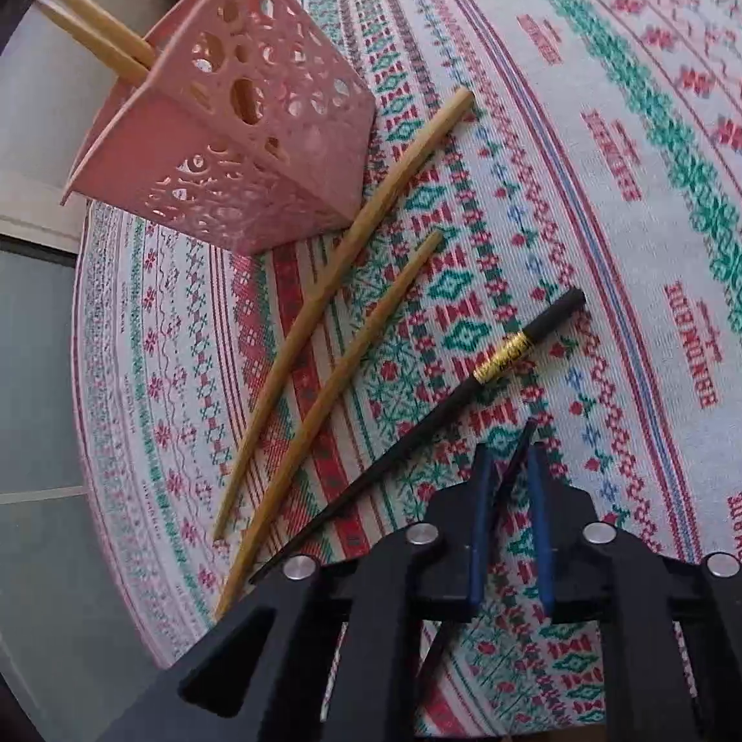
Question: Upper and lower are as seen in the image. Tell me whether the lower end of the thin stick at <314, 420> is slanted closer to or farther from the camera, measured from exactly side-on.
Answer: farther

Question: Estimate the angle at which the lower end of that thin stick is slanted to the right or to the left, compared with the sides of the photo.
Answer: 30 degrees left

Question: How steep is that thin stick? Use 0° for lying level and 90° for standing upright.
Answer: 1 degree

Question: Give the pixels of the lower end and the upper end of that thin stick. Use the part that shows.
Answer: <219, 620> and <440, 231>

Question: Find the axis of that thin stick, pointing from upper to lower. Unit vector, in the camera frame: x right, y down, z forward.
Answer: x=-0.53, y=0.80, z=0.28

